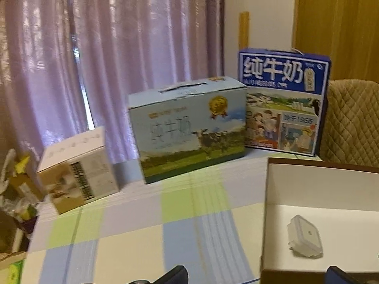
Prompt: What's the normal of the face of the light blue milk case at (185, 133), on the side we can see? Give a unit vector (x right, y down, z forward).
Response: [0.26, 0.42, -0.87]

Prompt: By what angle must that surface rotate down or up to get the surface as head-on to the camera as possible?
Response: Turn it 24 degrees up

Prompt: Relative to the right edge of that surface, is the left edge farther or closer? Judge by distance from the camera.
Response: Closer

